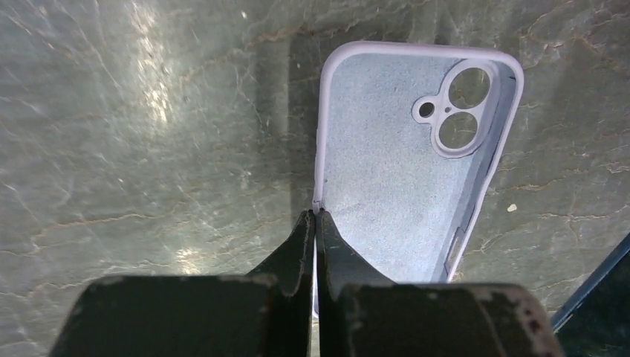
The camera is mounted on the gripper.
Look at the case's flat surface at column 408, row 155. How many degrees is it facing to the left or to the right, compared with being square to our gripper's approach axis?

Right by 10°.

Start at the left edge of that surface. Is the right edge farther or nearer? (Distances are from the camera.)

Farther.

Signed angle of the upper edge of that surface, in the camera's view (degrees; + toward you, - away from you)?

27

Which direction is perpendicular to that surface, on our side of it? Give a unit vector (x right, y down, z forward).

[0.16, 0.47, -0.87]

